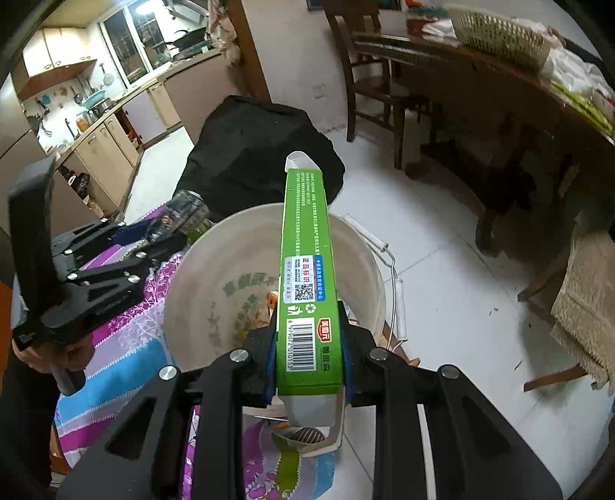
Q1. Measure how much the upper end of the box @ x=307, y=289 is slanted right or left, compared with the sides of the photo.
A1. Left by 1 degree

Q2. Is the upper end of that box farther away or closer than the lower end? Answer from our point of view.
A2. Farther away

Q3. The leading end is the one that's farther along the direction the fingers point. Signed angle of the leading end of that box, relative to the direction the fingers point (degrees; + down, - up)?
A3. -37

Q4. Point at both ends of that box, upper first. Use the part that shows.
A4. x=305, y=151 and x=310, y=426

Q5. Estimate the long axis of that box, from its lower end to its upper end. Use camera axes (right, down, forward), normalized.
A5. x=-0.01, y=-0.77, z=0.64

